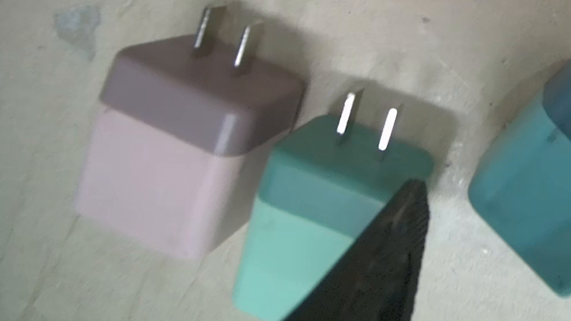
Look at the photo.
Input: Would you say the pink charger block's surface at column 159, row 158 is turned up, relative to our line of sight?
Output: no
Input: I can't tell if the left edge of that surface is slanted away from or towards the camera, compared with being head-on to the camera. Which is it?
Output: away from the camera
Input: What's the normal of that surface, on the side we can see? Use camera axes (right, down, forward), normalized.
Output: x=-0.55, y=0.39, z=-0.74
